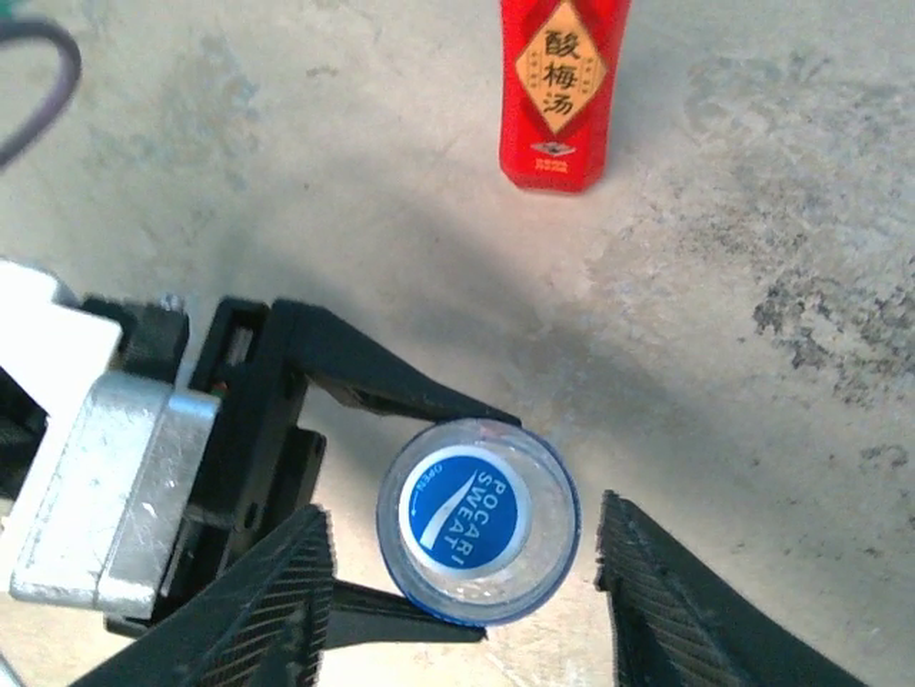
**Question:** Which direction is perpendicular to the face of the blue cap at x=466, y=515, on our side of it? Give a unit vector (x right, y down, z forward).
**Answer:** x=-0.09, y=-0.26, z=-0.96

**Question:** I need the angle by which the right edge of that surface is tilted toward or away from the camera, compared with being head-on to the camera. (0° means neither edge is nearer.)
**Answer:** 4 degrees toward

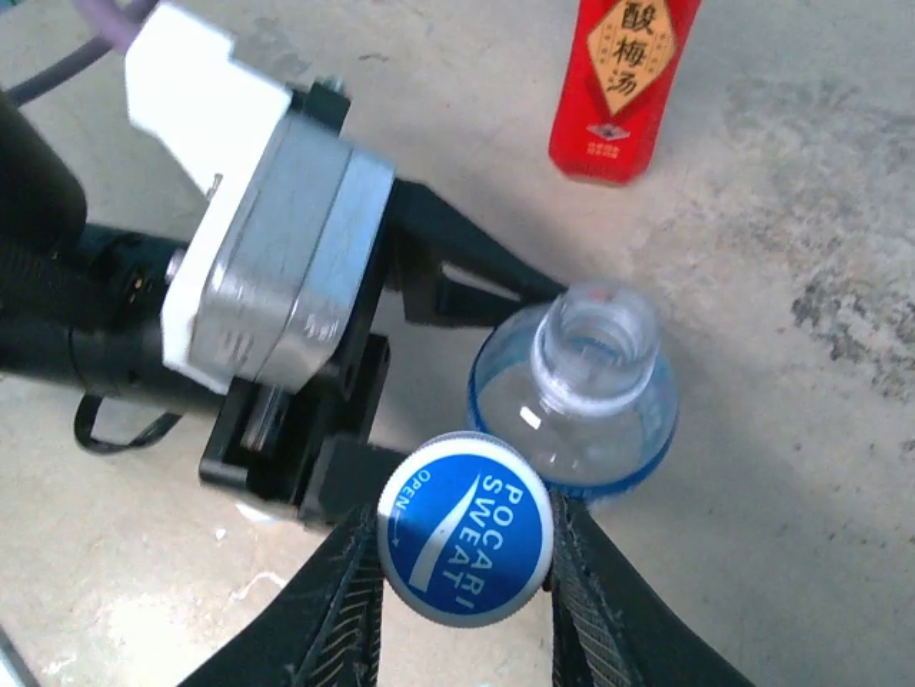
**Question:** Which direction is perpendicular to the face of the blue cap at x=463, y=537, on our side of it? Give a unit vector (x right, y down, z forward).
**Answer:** x=-0.02, y=-0.15, z=-0.99

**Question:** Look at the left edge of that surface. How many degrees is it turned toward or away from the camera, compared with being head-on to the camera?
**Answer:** 0 degrees

